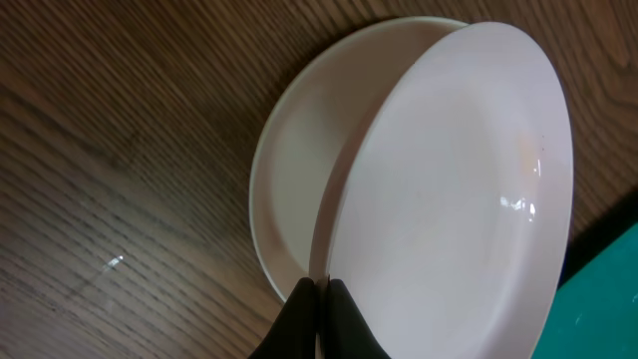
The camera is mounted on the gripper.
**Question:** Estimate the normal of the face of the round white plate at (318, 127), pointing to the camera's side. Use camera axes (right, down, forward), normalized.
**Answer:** (0.09, 0.21, -0.97)

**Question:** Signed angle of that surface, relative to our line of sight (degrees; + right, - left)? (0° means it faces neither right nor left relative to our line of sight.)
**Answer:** 5

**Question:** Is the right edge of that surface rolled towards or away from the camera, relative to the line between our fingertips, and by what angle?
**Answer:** 6° away from the camera

